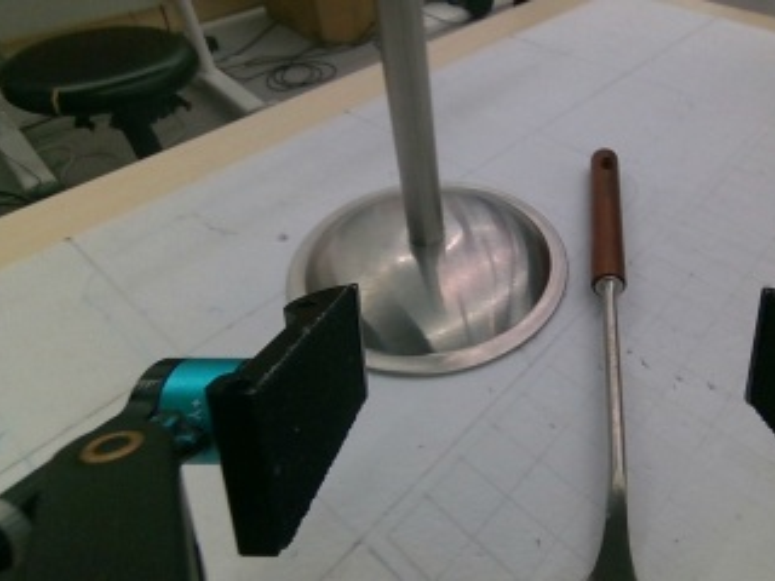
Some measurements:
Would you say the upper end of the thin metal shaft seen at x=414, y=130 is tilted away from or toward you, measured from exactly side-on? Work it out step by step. Ends: upper x=396, y=0; lower x=429, y=246
Axis, lower to upper (right, down, forward): (-0.16, -0.68, -0.71)
Result: toward me
